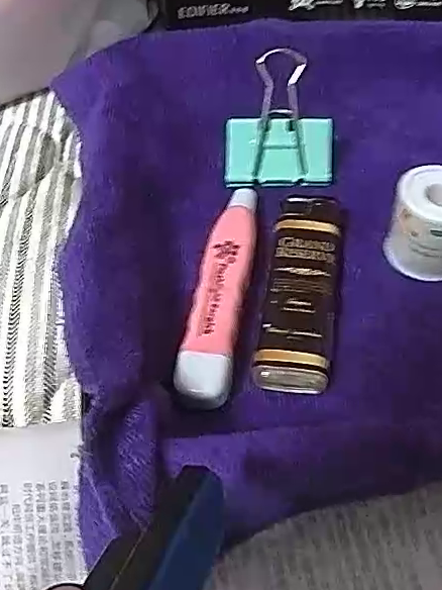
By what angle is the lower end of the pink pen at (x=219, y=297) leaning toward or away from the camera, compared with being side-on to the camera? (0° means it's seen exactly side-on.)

Toward the camera by 38°

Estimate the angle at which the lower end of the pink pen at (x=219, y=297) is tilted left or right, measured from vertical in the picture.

Left by 12°

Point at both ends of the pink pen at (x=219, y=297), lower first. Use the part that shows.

(x=198, y=408) and (x=244, y=187)

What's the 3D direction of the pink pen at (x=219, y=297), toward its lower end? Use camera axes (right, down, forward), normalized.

(-0.17, 0.78, -0.60)

